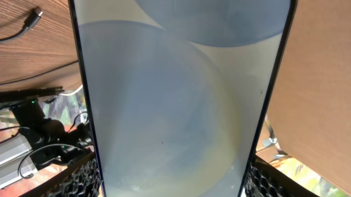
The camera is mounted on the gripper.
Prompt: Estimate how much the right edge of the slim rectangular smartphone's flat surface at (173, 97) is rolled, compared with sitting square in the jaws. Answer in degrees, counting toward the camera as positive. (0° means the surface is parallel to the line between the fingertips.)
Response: 2

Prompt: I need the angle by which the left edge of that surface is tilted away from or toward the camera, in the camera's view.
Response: 3 degrees away

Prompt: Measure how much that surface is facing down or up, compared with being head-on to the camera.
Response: 21 degrees down

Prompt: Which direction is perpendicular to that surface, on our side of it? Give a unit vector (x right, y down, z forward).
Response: [-0.04, 0.36, -0.93]

